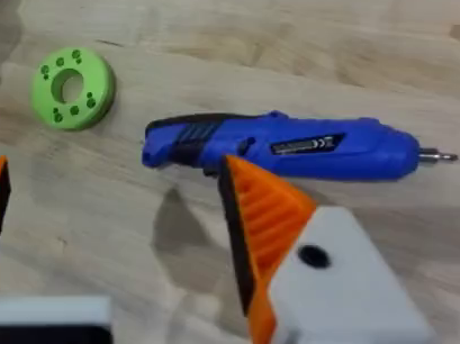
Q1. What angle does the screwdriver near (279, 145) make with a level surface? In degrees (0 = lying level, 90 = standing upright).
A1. 2 deg

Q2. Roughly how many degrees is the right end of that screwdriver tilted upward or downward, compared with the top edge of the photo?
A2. 4 deg down

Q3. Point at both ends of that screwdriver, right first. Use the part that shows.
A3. (457, 159) and (143, 135)

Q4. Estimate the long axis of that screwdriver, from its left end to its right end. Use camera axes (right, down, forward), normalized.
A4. x=0.99, y=0.10, z=-0.14

